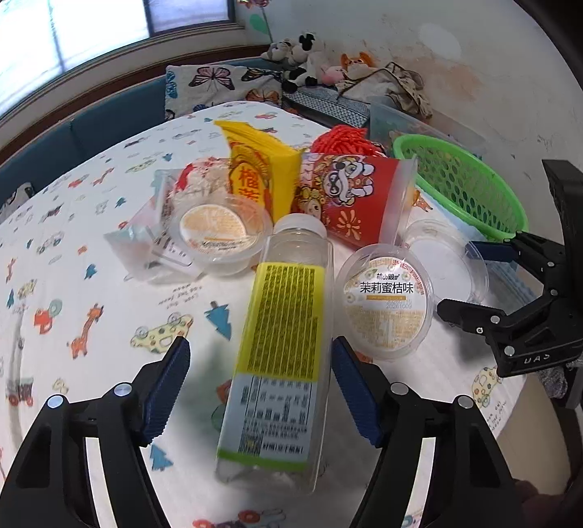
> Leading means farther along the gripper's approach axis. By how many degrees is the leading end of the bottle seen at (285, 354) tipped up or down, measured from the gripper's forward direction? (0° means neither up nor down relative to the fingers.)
39° up
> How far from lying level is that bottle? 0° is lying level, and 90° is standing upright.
2°
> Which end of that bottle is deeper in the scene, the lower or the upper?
The upper end
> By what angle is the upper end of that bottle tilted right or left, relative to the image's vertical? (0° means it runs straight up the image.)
8° right
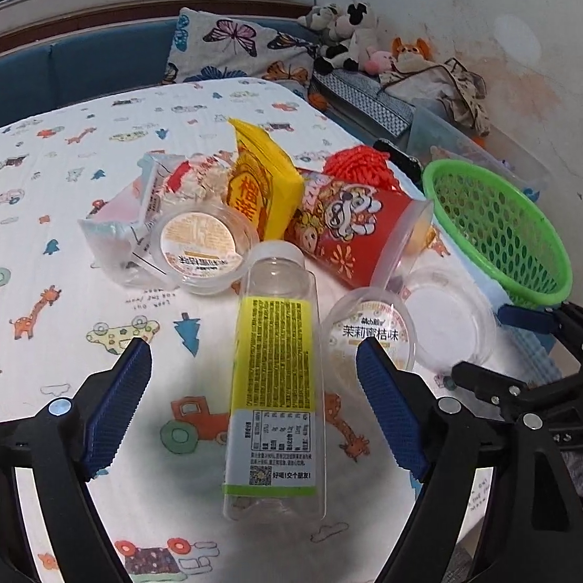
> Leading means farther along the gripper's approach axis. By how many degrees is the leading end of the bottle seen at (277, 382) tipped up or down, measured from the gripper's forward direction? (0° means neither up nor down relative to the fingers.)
30° up
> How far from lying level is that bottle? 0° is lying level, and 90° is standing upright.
3°
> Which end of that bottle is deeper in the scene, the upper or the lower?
The upper end
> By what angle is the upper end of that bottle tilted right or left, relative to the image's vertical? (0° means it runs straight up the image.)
1° right
